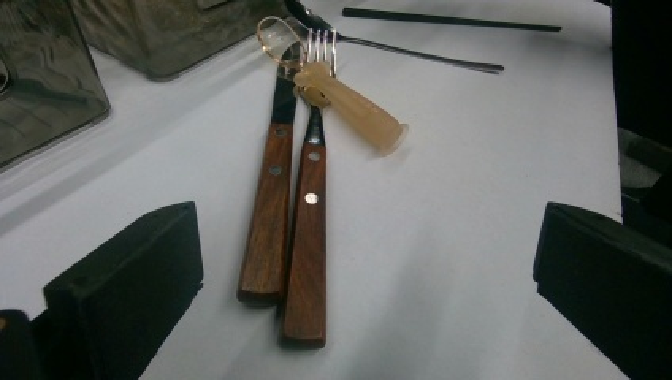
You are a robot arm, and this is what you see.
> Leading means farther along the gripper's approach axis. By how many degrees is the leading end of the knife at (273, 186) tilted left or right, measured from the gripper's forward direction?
2 degrees left
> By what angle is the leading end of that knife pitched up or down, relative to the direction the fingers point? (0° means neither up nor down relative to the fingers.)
29 degrees up
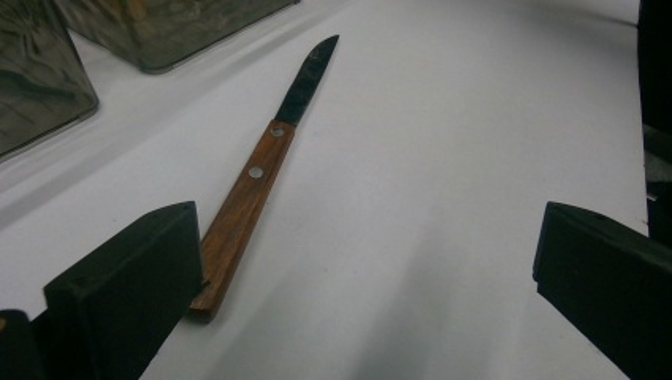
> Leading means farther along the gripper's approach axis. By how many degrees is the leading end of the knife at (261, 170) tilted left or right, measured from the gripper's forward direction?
13 degrees right
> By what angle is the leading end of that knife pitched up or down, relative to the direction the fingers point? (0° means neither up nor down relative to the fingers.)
30 degrees up
